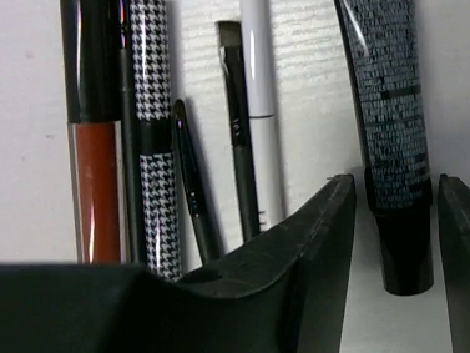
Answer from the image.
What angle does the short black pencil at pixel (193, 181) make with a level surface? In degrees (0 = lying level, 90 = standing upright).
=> 0 degrees
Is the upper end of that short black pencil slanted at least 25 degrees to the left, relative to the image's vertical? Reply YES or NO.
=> NO
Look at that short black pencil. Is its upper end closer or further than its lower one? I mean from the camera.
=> closer
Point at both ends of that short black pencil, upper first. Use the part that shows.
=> (174, 99) and (212, 262)
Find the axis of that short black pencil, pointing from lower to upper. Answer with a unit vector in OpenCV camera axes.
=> x=-0.22, y=-0.96, z=-0.20
